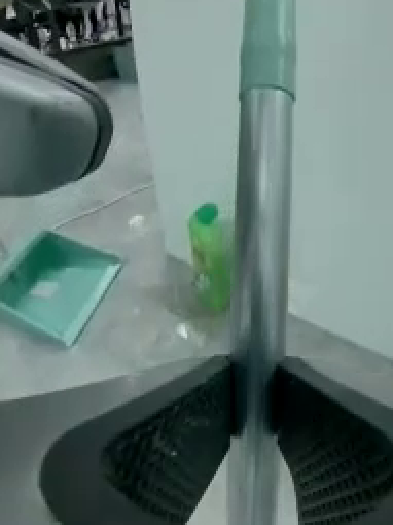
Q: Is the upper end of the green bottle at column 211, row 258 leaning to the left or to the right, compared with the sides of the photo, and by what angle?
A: To the left by 6 degrees.
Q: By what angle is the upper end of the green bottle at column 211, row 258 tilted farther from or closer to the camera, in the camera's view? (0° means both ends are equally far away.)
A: Closer to the camera by 32 degrees.
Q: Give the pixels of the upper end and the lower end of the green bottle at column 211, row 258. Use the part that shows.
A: column 206, row 204 and column 218, row 312
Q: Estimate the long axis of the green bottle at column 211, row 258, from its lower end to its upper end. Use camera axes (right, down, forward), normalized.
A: [-0.12, -0.84, -0.52]
